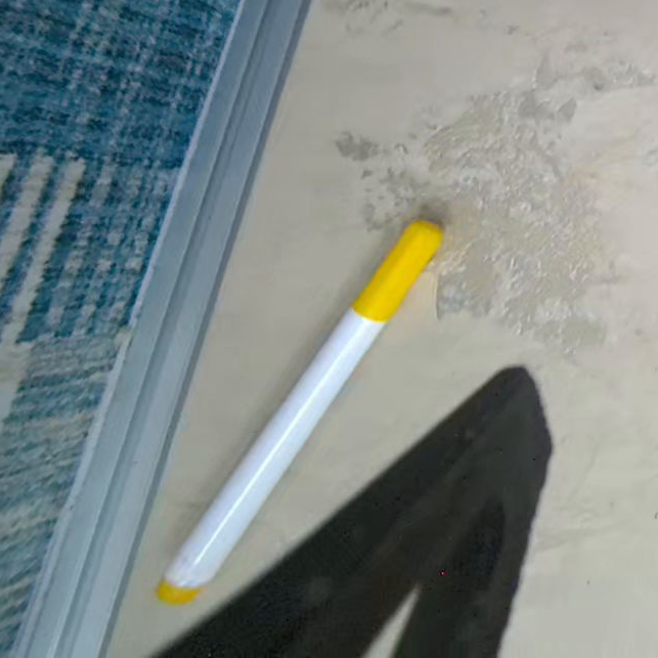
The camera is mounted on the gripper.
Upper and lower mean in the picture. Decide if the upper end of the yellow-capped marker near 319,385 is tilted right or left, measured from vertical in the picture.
Right.
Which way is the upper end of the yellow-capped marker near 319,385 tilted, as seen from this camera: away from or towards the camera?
Towards.
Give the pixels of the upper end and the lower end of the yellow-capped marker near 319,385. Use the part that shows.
434,223 and 165,602
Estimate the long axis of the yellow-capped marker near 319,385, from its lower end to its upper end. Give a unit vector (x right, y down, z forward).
[0.46, -0.82, -0.34]
